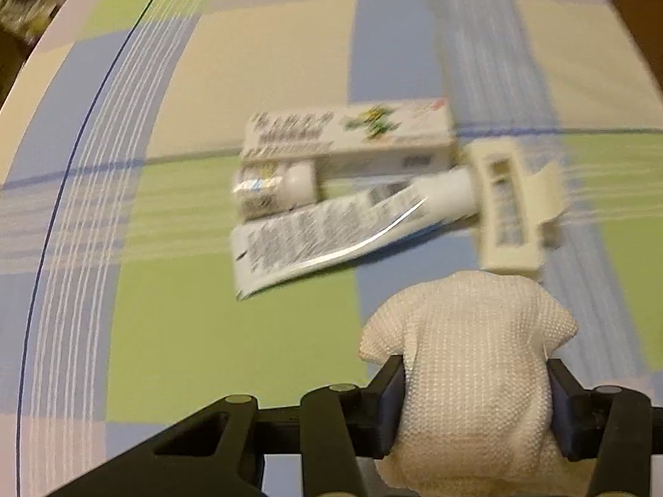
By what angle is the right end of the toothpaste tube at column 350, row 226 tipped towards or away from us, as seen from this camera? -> 7 degrees towards
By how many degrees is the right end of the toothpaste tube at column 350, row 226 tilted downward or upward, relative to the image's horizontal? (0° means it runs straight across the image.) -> 18 degrees up
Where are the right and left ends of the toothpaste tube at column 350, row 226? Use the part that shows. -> column 475, row 186 and column 227, row 268
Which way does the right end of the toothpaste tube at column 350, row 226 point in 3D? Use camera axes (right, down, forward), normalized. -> x=0.94, y=-0.31, z=-0.17
